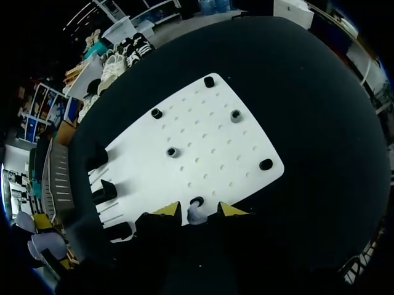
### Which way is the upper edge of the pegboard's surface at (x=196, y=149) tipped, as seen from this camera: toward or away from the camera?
away

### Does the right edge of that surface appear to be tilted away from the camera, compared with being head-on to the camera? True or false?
false

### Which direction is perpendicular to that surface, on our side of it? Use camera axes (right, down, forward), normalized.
[-0.26, -0.21, -0.94]

